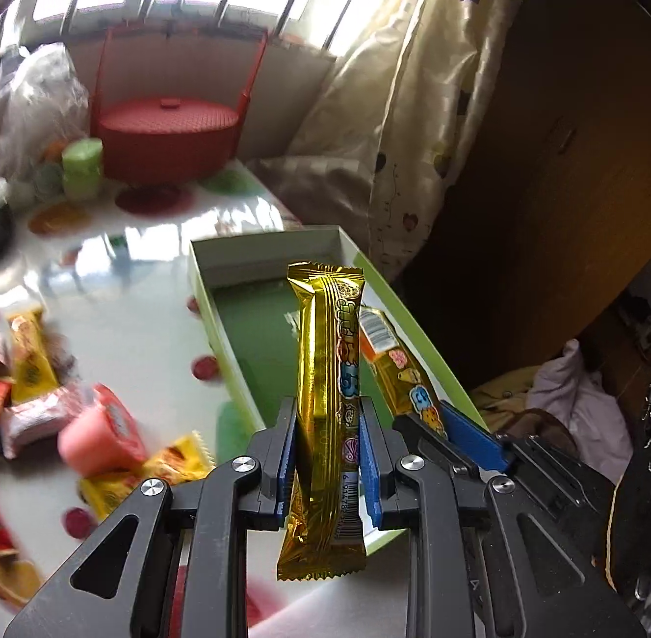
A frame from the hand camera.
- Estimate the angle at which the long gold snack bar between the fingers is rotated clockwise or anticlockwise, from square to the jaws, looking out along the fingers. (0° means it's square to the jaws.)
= 2° clockwise
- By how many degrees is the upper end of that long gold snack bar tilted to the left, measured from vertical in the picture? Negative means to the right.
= -1
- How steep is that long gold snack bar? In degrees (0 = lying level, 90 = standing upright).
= 17°
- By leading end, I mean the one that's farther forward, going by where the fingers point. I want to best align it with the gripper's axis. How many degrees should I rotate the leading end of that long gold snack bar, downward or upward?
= Turn it 53° downward
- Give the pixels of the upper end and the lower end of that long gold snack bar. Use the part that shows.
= (330, 263) and (322, 581)
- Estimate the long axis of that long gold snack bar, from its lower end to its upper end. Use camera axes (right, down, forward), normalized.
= x=0.02, y=-0.92, z=0.40
